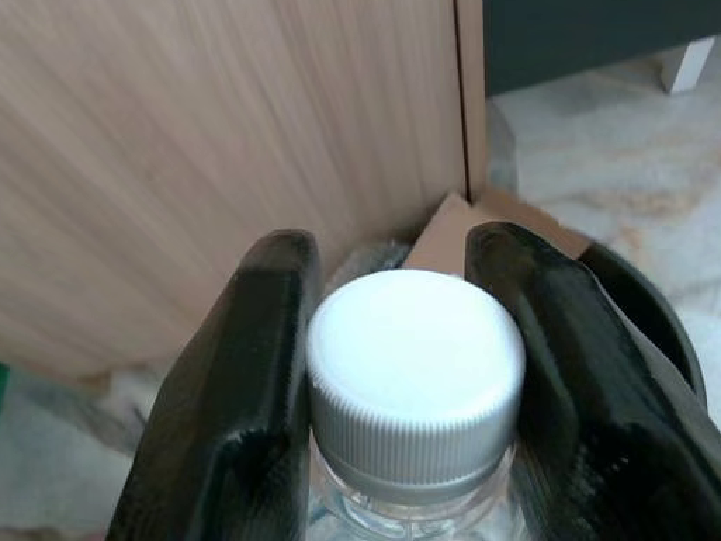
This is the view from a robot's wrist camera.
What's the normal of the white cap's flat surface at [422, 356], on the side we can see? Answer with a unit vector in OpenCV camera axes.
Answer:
[-0.09, -0.77, -0.63]
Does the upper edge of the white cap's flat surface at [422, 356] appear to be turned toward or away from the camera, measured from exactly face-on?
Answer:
away
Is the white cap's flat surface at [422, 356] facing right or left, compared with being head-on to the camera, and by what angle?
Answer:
left by 2°
